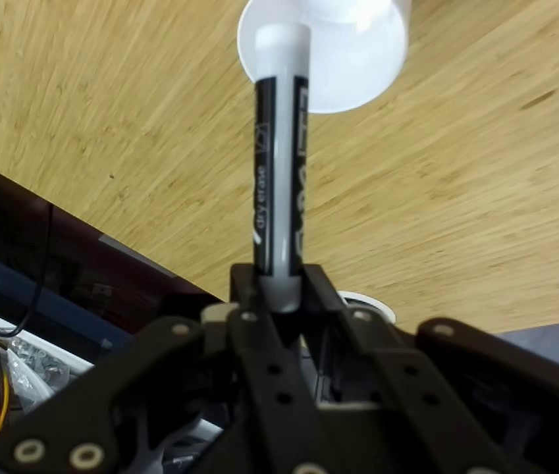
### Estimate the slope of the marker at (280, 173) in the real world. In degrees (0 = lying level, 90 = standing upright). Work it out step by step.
Ends: upper (283, 23); lower (277, 312)
Axis, lower to upper (right, down, forward): (0.02, -0.99, -0.14)
Up: (-0.21, 0.82, -0.53)
Result: 48 degrees

